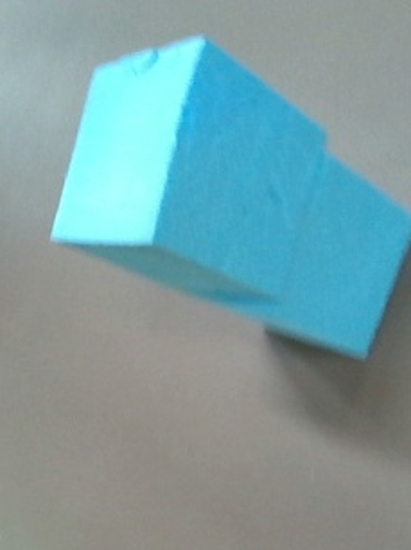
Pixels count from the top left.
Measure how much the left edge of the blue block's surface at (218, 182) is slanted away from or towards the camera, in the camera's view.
39° towards

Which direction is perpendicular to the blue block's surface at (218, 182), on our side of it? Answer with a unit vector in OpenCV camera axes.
x=0.62, y=0.13, z=-0.78

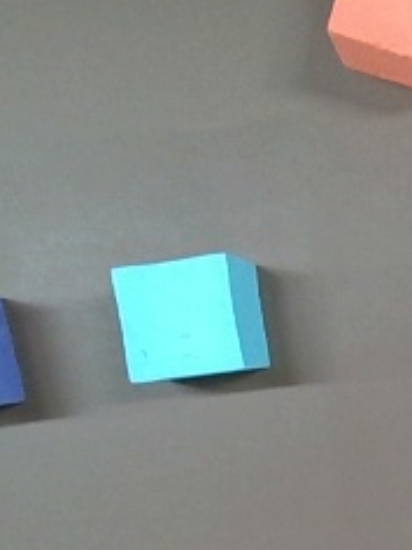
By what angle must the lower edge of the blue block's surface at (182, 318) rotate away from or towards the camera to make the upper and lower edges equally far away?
turn it 3° away from the camera

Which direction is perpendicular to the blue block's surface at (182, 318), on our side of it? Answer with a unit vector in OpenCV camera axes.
x=-0.32, y=-0.09, z=-0.94

